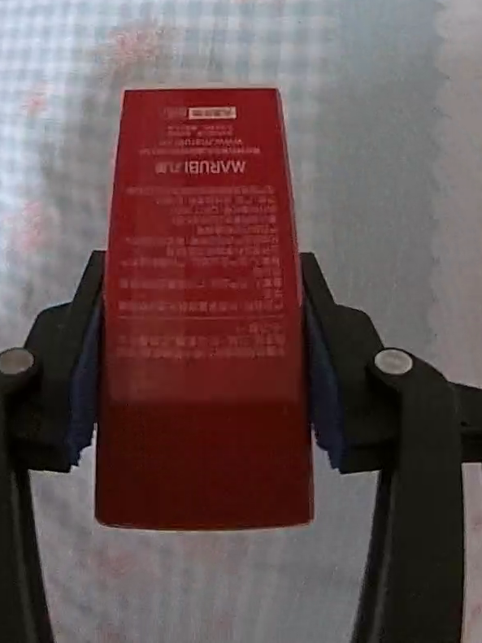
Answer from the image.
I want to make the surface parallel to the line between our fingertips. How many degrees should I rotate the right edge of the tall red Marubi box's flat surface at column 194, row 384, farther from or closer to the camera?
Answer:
turn it farther from the camera by 3°
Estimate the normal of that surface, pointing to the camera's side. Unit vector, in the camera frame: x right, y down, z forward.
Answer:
x=0.04, y=-0.17, z=-0.98
